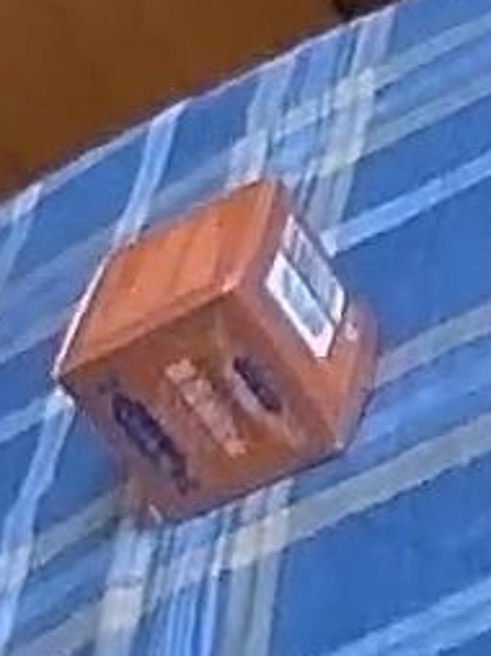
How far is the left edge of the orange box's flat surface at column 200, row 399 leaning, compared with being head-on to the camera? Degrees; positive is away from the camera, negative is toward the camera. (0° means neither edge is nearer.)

15

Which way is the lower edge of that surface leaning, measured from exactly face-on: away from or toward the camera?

Away.

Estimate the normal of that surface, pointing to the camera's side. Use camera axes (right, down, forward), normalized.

(-0.19, 0.56, -0.81)

